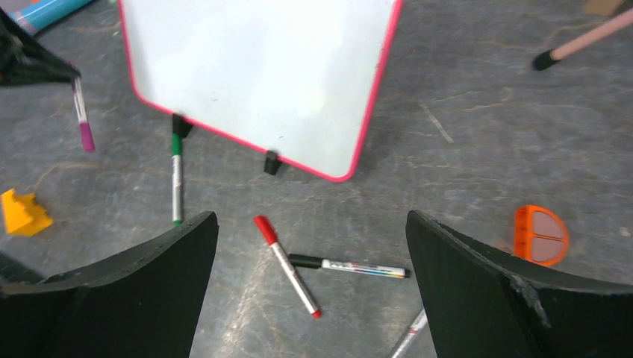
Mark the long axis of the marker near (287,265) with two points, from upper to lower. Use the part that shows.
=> (257,215) and (318,318)
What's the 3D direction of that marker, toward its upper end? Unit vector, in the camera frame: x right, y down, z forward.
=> x=-0.54, y=-0.79, z=0.30
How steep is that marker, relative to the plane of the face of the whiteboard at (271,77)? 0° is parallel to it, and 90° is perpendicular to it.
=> 22°.
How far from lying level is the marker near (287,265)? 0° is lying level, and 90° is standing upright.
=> 1°.
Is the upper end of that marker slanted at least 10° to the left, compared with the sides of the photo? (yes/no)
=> Yes.
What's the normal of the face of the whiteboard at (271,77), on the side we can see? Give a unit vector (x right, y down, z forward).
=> x=-0.43, y=0.47, z=-0.77
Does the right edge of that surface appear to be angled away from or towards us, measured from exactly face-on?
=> Towards.
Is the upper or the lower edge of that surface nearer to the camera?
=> The upper edge.
